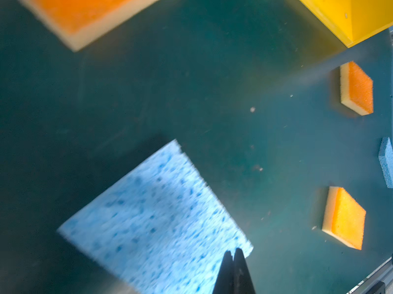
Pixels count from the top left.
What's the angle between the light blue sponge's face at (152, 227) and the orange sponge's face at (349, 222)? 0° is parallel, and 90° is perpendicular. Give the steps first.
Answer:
Normal (right, down, forward): (0.36, -0.05, -0.93)
Other normal: (0.38, -0.11, -0.92)
Result: 3 degrees
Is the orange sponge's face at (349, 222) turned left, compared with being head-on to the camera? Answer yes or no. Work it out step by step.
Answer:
Normal (right, down, forward): (0.38, -0.11, -0.92)
Result: no
